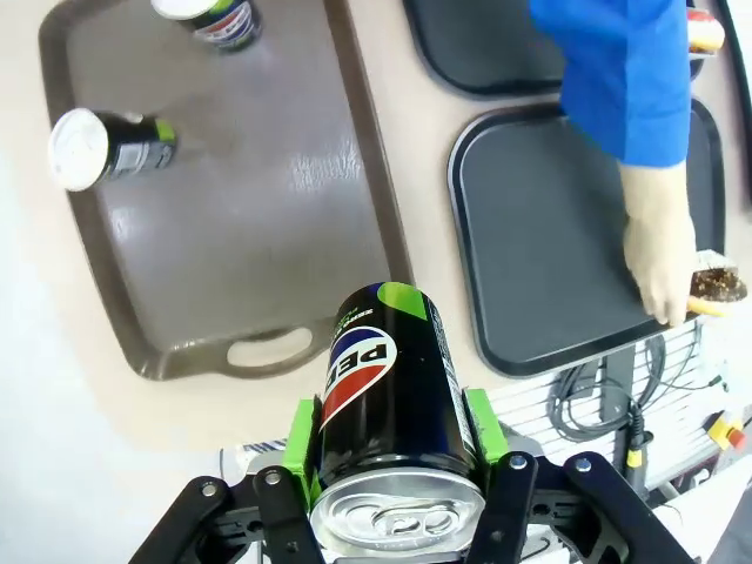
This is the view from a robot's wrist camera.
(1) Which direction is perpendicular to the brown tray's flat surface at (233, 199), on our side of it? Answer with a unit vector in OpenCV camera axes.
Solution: (0.08, 0.30, -0.95)
